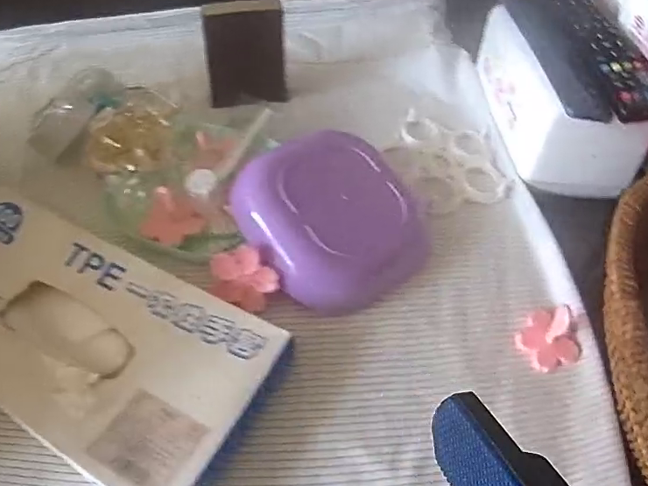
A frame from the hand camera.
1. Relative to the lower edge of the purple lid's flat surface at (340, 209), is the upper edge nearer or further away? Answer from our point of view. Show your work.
Normal (right, down, forward): x=0.29, y=-0.48, z=-0.83
Result: further away
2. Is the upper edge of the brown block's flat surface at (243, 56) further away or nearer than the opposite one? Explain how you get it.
Normal (right, down, forward): x=0.19, y=0.73, z=-0.66
Result: nearer
